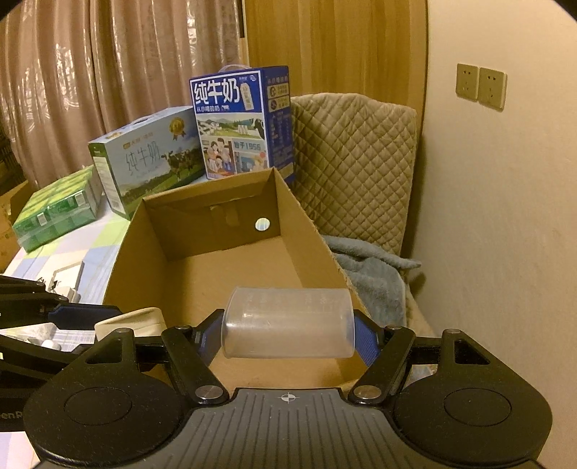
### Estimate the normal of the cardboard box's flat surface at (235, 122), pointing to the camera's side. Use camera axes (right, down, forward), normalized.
x=-0.53, y=0.53, z=-0.67

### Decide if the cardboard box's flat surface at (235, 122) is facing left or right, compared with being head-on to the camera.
left

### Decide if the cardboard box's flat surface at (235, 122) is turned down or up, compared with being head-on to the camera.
down

